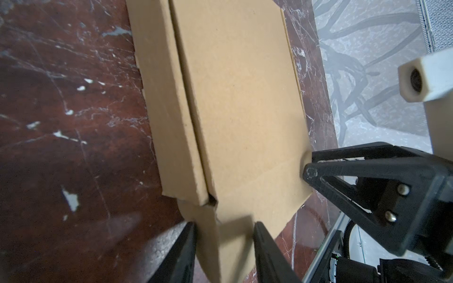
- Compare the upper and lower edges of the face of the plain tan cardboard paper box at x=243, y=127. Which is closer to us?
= The lower edge.
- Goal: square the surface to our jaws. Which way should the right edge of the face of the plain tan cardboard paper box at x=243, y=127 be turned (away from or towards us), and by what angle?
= Turn it towards us by 43 degrees.
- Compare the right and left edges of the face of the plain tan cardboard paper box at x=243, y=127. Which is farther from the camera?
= The right edge.
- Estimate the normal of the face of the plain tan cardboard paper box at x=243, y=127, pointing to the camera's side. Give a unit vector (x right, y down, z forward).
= [0.70, -0.14, -0.70]
